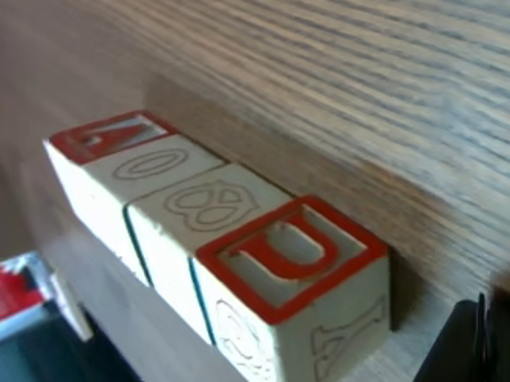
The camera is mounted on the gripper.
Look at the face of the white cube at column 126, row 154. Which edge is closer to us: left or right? Right
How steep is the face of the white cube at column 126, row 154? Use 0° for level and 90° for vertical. 90°
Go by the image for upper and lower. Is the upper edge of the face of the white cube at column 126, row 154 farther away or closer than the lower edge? Farther away
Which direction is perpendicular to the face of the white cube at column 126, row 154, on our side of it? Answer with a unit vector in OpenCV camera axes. [-0.18, -0.84, -0.51]
